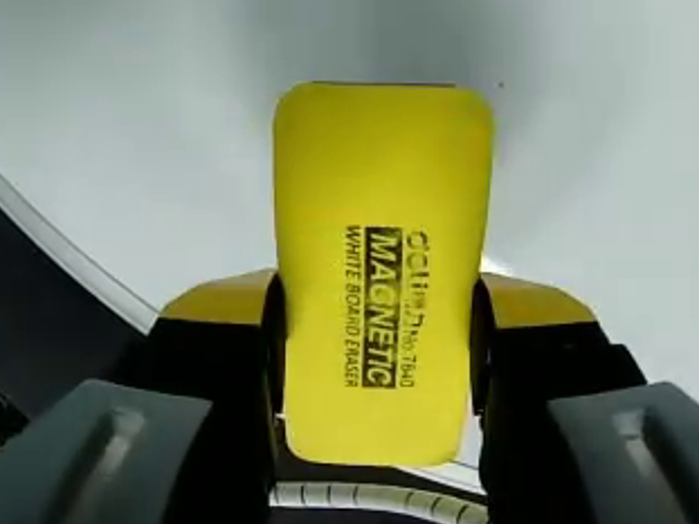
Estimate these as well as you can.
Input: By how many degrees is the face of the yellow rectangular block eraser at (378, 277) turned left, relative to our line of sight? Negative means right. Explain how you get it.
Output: Normal (right, down, forward): x=-0.07, y=0.35, z=-0.93
Result: 1
